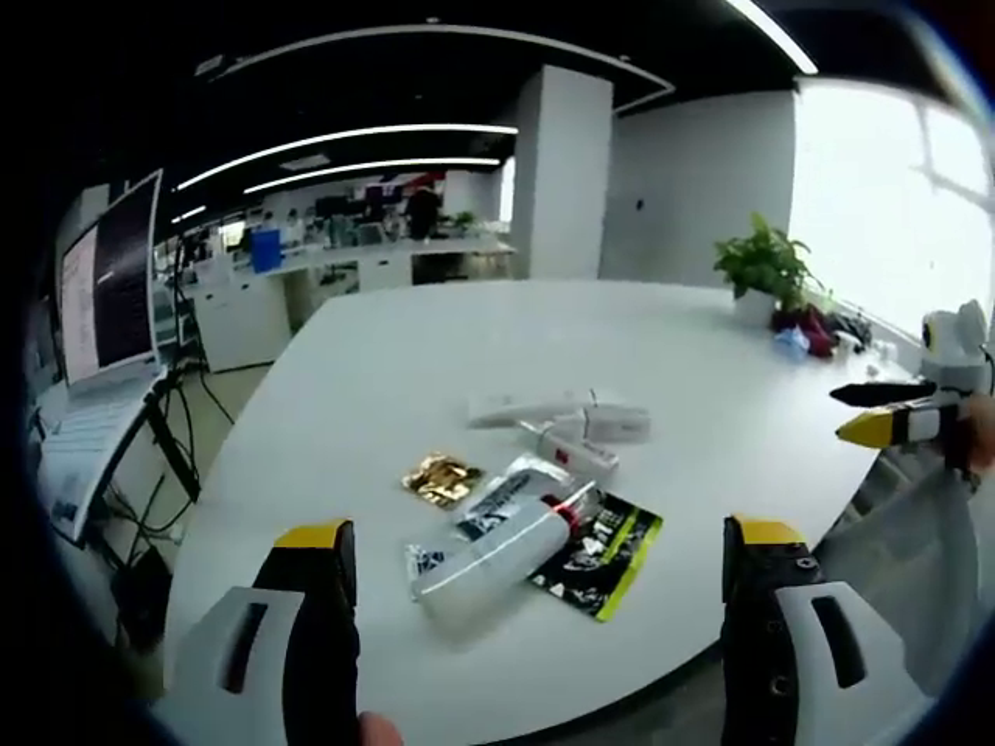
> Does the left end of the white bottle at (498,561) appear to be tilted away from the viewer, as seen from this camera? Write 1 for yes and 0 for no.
0
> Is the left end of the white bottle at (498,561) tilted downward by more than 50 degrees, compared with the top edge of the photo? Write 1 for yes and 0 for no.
0
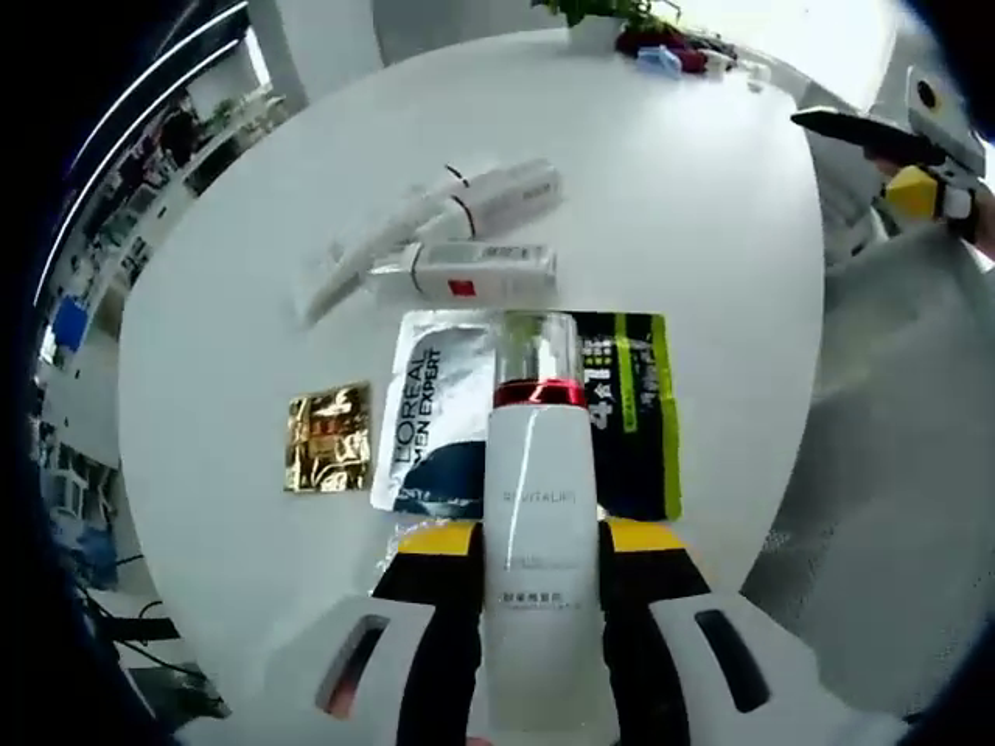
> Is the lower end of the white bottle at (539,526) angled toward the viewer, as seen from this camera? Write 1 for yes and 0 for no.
1
